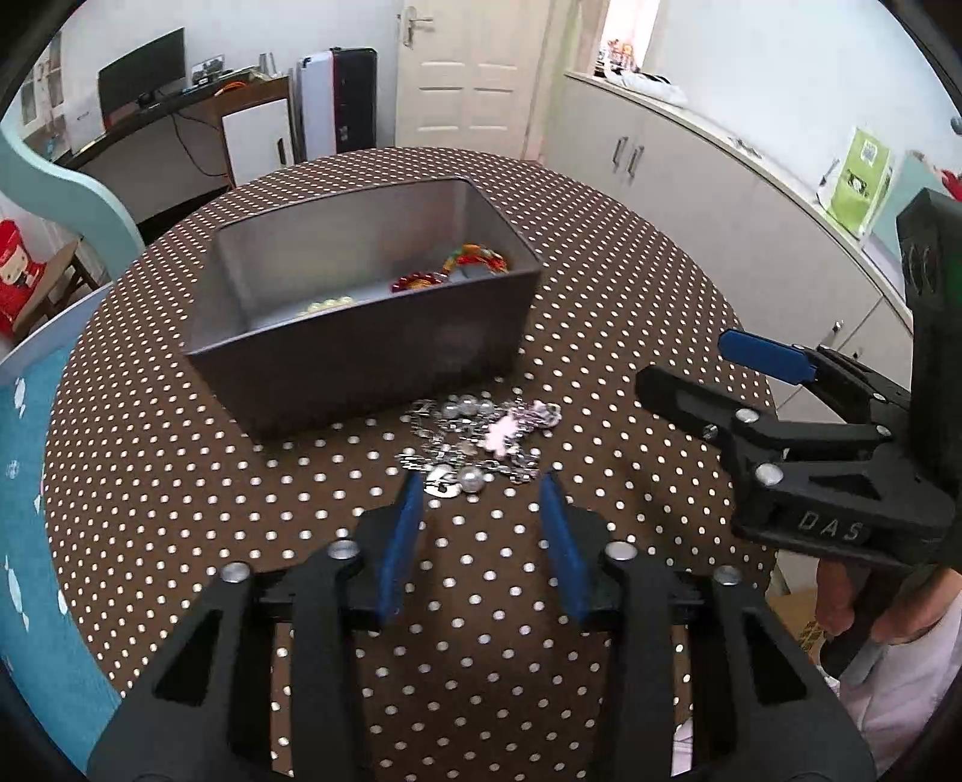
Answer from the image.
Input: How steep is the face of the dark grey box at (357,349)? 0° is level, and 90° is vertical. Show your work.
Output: Normal (right, down, forward): [0.38, 0.79, -0.48]
Up: [0.11, -0.56, -0.82]
Result: 90 degrees
